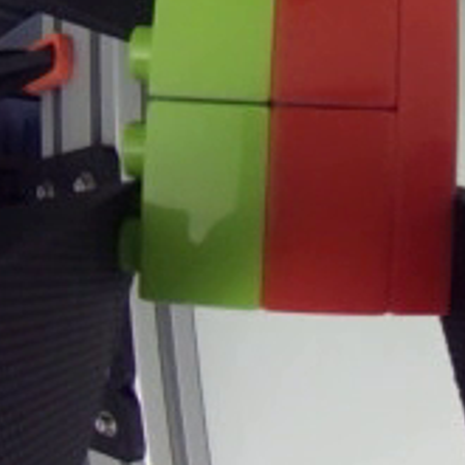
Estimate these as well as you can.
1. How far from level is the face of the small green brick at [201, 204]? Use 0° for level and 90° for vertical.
37°
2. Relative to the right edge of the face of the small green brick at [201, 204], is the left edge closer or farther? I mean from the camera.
farther
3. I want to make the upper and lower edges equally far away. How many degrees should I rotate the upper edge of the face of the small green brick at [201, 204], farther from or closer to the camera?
turn it 5° farther from the camera
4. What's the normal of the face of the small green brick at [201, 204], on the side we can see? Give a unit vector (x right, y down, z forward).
[-0.14, 0.14, -0.98]
